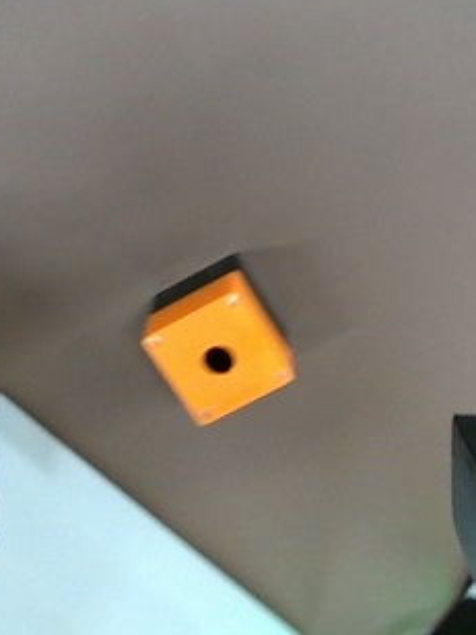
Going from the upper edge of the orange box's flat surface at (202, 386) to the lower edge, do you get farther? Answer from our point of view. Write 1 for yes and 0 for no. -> 1
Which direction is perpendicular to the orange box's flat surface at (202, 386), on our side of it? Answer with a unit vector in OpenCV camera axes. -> [0.00, 0.46, -0.89]
